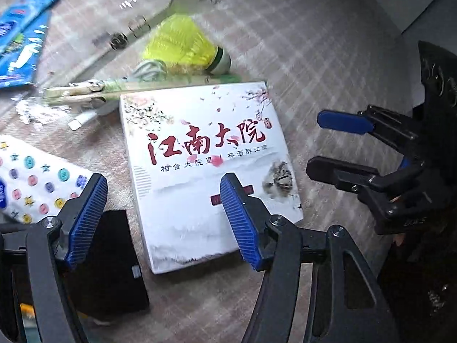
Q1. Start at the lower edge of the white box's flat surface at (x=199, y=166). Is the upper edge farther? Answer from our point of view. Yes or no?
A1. yes

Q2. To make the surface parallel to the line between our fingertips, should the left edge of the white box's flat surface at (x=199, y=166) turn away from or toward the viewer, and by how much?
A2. turn it 7 degrees away from the viewer

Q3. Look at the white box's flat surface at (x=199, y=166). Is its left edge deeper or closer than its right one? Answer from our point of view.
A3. closer

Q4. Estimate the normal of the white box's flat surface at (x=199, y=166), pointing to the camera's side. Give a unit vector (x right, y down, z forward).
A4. [0.40, -0.14, -0.91]

